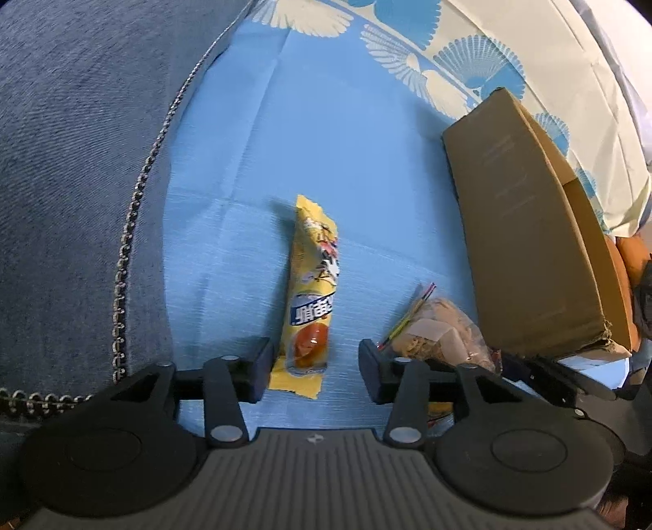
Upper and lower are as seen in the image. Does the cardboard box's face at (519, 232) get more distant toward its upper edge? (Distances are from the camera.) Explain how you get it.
Normal (right, down, forward): [-0.89, -0.25, -0.39]
Result: yes
